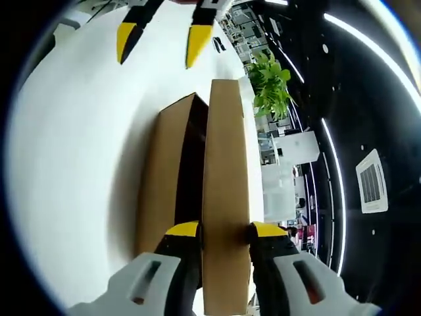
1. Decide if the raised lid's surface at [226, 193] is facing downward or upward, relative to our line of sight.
up
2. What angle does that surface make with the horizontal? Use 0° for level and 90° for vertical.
59 deg
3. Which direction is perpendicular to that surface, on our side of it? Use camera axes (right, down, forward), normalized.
[-0.03, -0.46, -0.88]
